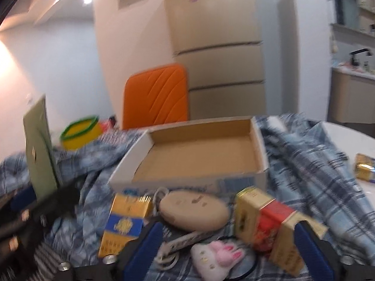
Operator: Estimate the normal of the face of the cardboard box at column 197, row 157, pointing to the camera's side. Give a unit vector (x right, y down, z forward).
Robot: (-0.22, -0.87, -0.44)
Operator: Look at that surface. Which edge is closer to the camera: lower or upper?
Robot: lower
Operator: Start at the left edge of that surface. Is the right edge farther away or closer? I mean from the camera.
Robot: closer
